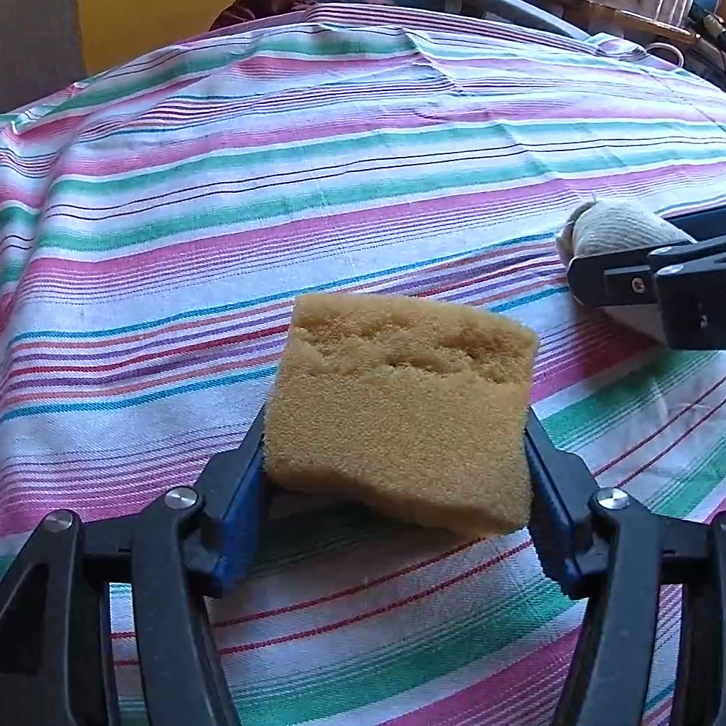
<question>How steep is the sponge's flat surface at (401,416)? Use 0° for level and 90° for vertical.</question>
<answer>6 degrees</answer>
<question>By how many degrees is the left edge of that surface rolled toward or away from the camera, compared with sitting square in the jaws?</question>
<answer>0 degrees</answer>
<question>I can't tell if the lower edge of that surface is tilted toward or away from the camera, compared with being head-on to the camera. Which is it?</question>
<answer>Toward the camera</answer>
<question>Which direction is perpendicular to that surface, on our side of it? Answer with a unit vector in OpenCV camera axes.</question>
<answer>(-0.05, -0.54, -0.84)</answer>
